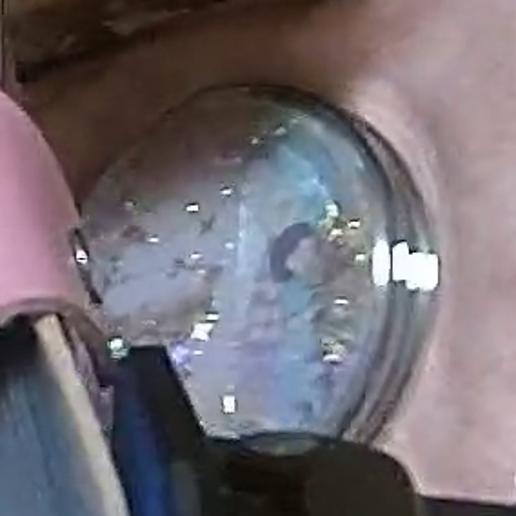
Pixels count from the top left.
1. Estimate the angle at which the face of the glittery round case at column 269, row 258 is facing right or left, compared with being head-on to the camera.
left by 18 degrees
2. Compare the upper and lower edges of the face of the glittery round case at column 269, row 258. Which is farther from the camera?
upper
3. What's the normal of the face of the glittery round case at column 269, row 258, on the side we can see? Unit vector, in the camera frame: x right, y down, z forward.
(-0.31, -0.29, -0.91)
